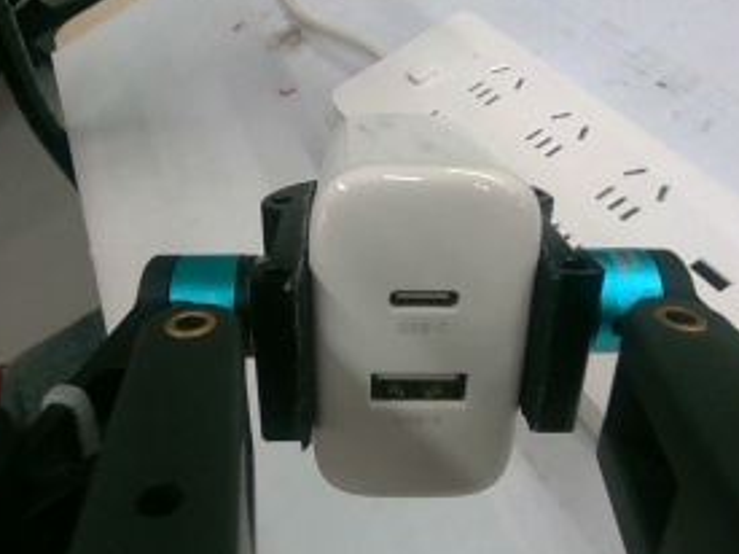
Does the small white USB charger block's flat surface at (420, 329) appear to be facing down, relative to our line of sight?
Yep
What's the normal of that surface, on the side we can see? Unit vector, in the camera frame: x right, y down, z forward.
x=0.00, y=0.33, z=-0.94
